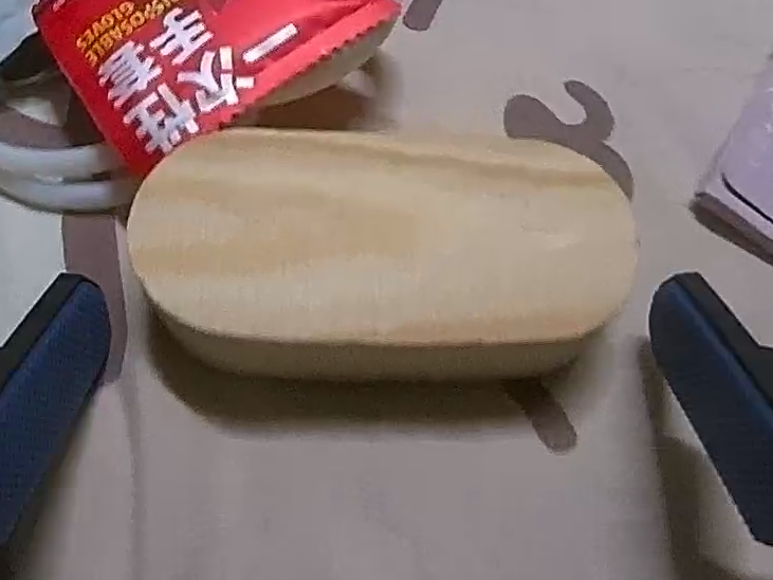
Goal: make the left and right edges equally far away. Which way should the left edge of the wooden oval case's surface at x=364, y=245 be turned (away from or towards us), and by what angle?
Turn it 2 deg away from us
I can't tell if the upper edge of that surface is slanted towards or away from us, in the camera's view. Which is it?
Away from us
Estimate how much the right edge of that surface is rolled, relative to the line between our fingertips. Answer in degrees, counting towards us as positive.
-2
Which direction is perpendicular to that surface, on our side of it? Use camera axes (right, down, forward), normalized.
(0.06, -0.30, -0.95)
